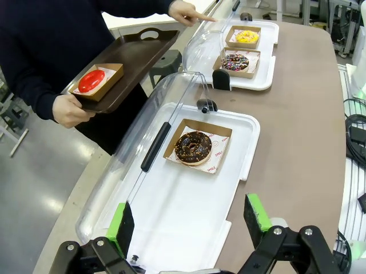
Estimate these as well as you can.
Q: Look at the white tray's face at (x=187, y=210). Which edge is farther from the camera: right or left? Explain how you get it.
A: Normal (right, down, forward): x=-0.24, y=-0.54, z=-0.81
Result: the left edge
